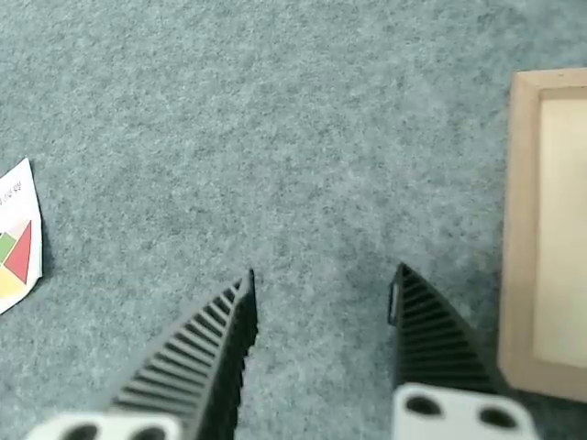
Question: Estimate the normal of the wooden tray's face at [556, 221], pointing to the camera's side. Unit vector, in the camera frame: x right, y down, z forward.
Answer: (-0.33, -0.35, -0.88)

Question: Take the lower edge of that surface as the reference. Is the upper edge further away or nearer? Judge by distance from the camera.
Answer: Further away.

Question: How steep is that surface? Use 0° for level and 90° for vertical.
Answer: 2°.

